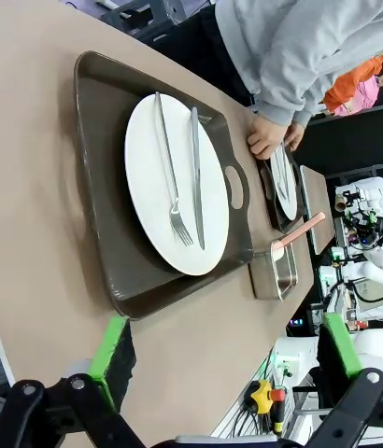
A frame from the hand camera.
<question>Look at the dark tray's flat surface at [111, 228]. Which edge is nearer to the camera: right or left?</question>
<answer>left</answer>
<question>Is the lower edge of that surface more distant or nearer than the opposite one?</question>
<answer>nearer</answer>
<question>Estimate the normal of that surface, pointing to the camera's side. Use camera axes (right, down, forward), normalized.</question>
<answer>[0.81, -0.16, -0.56]</answer>
